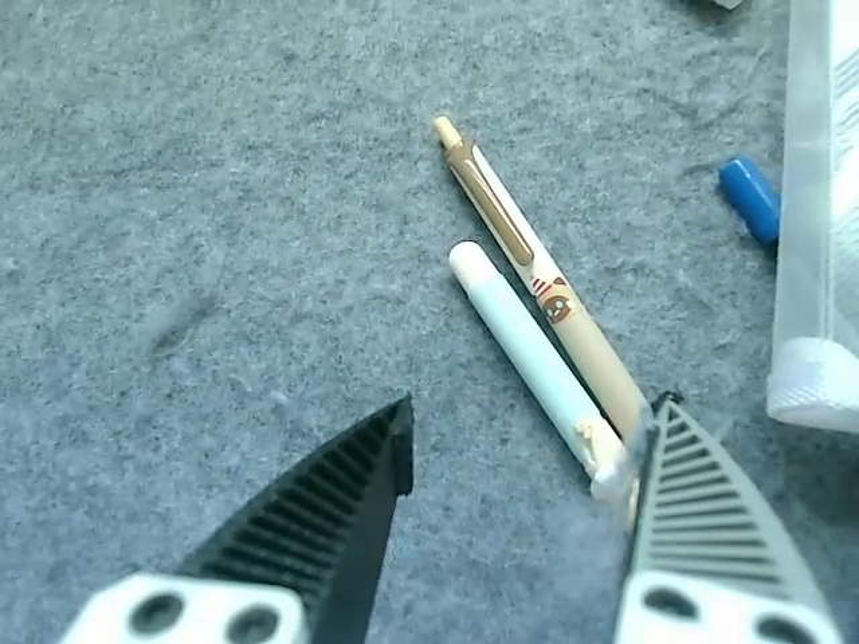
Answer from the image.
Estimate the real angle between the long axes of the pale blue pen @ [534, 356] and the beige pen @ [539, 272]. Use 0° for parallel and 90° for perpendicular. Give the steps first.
Ends: upper [457, 244]; lower [616, 476]
Axis, lower to upper (right, down, forward): (-0.50, -0.80, 0.32)
Other ends: upper [438, 117]; lower [642, 430]
Other axis, lower to upper: (-0.48, -0.84, 0.25)
Result: 5 degrees

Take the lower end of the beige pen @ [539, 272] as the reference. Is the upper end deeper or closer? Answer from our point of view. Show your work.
Ends: upper [438, 117]; lower [642, 430]
Axis, lower to upper (right, down, forward): (-0.48, -0.84, 0.25)
Result: deeper

